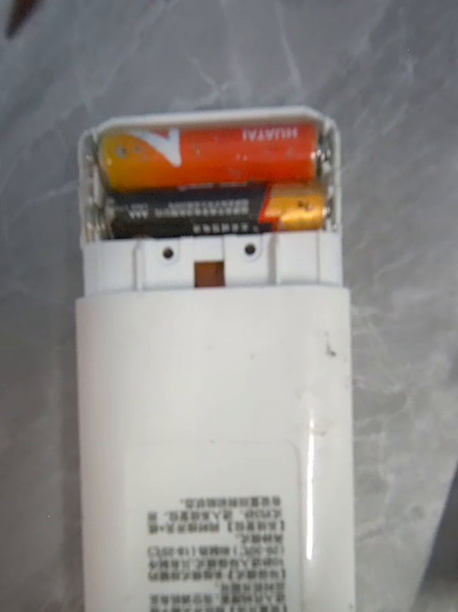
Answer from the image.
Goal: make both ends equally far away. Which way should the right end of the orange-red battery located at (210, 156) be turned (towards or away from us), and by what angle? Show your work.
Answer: Ends: right (319, 153); left (99, 160)
Axis, left to right (right, down, forward): [1.00, -0.01, -0.05]
Result: turn it 5 deg away from us
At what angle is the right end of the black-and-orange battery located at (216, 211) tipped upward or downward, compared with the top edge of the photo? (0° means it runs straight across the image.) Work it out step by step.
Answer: Ends: right (326, 203); left (106, 219)
Result: 4 deg up
